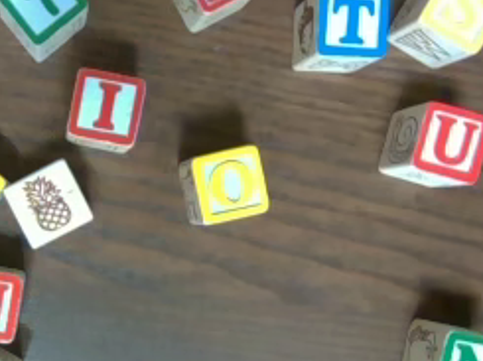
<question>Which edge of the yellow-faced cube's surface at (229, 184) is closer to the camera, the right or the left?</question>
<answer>Left</answer>
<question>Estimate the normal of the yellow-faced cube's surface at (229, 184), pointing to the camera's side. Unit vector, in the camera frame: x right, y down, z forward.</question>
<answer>(0.28, -0.03, -0.96)</answer>
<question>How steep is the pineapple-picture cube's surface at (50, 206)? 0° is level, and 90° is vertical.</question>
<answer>1°</answer>
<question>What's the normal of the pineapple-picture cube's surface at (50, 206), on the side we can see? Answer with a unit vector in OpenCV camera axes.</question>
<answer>(0.27, -0.02, -0.96)</answer>
